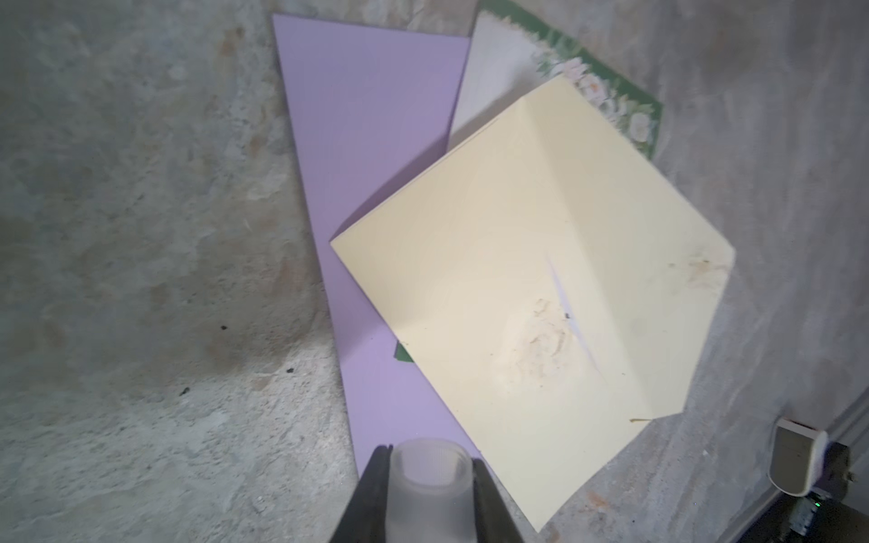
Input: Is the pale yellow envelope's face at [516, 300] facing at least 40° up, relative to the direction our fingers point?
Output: no
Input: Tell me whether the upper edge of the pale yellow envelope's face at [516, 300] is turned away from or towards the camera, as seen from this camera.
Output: towards
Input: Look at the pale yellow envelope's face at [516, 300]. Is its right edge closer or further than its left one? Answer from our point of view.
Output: further
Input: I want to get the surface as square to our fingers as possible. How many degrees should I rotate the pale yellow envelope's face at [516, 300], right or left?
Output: turn it 18° left
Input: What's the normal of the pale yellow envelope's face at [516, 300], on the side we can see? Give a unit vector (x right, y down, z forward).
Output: [0.35, 0.14, -0.93]
